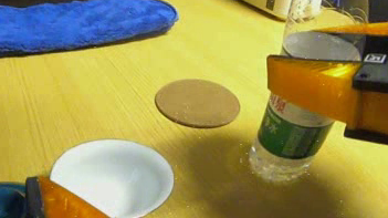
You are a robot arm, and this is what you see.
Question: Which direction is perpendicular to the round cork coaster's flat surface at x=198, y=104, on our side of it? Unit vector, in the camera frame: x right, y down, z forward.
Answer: x=0.21, y=-0.78, z=-0.59

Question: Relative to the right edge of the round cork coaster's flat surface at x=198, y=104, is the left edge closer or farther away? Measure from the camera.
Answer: closer

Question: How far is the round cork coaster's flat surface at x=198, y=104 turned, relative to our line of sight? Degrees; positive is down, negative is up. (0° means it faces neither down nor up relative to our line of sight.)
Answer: -54

